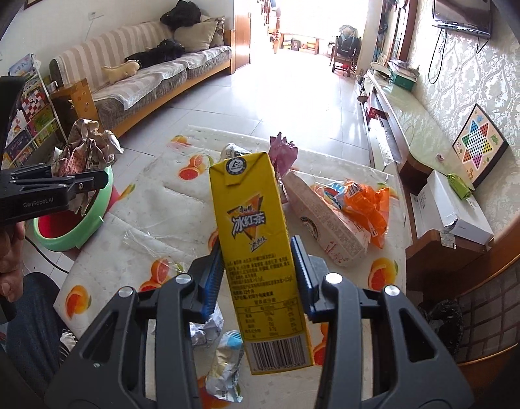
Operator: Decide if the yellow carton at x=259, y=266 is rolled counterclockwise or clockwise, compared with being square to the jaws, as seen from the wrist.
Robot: CCW
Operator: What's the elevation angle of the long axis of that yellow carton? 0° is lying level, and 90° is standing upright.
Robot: 20°
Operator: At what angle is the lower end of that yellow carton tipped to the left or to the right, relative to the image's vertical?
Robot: right by 12°
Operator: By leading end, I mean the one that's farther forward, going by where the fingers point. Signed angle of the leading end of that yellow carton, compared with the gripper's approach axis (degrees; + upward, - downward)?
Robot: 55
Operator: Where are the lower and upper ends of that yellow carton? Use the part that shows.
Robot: x=283, y=372 and x=238, y=156
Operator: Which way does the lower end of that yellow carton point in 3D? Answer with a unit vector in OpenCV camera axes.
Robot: x=0.20, y=0.94, z=-0.27
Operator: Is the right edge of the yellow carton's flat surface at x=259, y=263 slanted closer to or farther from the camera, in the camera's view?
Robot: closer
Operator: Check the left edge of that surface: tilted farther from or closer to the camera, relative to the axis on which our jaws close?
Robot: farther
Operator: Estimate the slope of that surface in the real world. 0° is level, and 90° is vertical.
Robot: 25°
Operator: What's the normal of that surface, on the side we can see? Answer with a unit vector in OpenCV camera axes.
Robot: x=-0.14, y=-0.24, z=-0.96
